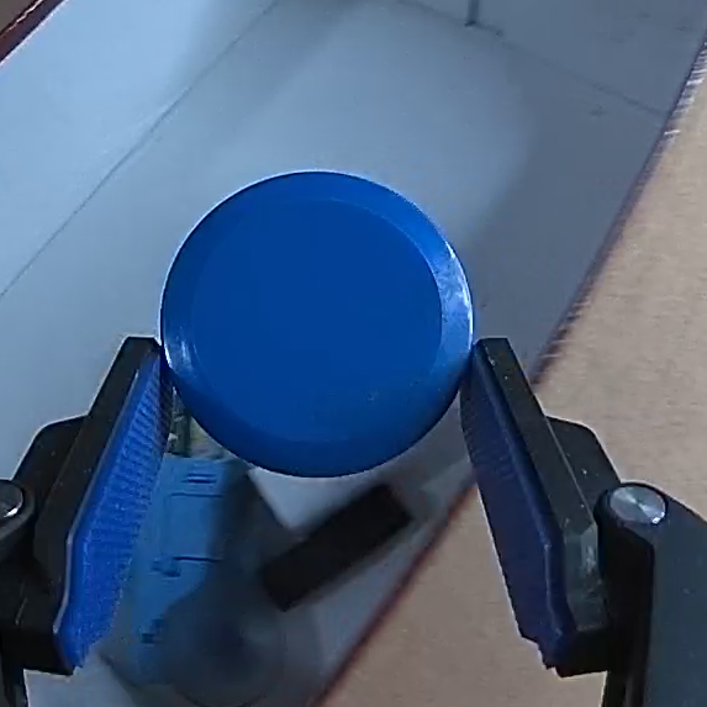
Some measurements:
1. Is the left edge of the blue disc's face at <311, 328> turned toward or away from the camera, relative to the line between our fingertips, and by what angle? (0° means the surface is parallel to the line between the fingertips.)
Away by 2 deg
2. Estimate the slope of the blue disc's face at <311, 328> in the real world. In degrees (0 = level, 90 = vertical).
17 deg
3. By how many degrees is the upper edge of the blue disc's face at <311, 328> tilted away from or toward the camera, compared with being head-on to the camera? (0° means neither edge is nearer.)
Away by 3 deg
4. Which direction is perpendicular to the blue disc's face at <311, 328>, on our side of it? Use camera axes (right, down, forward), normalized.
x=0.02, y=-0.02, z=-1.00
